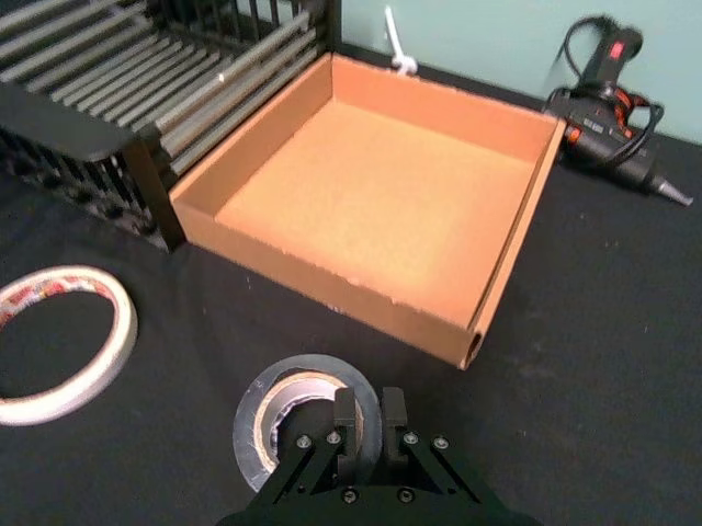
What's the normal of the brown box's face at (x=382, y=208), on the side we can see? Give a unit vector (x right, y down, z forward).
[0.01, -0.61, -0.79]

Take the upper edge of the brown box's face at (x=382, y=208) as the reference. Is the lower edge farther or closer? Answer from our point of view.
closer

